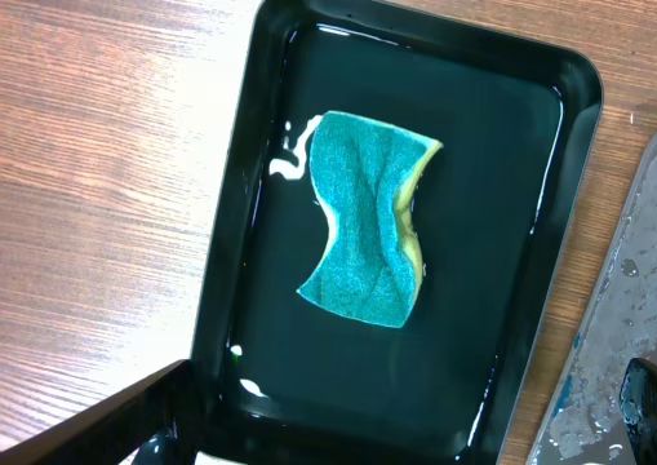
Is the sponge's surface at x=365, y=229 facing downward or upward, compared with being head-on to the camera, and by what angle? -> 7° down
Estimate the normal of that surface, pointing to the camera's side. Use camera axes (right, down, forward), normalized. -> [-0.22, 0.13, -0.97]
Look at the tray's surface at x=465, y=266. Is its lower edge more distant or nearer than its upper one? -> more distant
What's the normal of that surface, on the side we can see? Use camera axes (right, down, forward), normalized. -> [-0.21, 0.12, -0.97]
